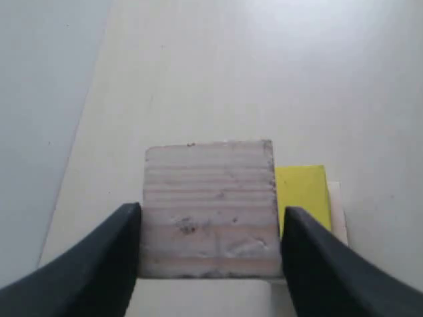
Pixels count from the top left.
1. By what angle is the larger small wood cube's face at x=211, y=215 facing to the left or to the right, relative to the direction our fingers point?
left by 13°
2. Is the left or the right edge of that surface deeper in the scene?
left
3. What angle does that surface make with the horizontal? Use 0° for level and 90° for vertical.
14°
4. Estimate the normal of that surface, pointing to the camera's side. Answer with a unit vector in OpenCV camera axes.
x=-0.17, y=-0.30, z=-0.94
